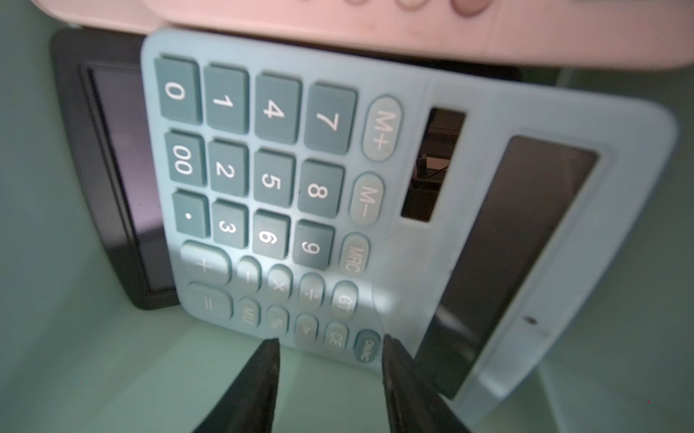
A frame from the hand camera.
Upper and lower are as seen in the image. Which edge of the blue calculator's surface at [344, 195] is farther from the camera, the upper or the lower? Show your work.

Normal (right, down, forward): (-0.16, 0.41, -0.90)
Result: lower

